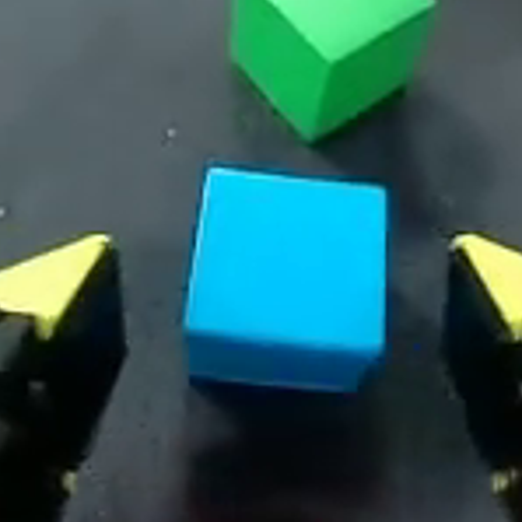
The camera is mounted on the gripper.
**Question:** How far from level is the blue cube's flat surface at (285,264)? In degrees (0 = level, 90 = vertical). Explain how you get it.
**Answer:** Normal (right, down, forward): (0.01, -0.34, -0.94)
Up: (0.05, -0.39, -0.92)
Result: 4°

